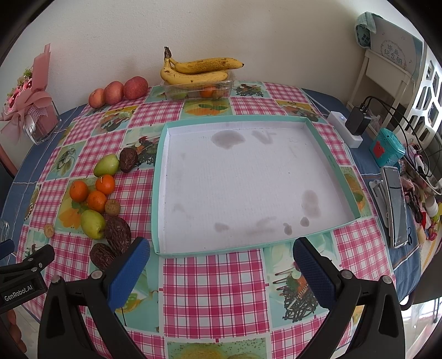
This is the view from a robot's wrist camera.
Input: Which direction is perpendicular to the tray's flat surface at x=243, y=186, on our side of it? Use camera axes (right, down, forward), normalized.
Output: (0.01, -0.56, -0.83)
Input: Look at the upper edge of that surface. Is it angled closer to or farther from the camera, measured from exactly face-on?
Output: farther
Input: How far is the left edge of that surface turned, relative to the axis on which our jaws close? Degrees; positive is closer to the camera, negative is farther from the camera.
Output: 0
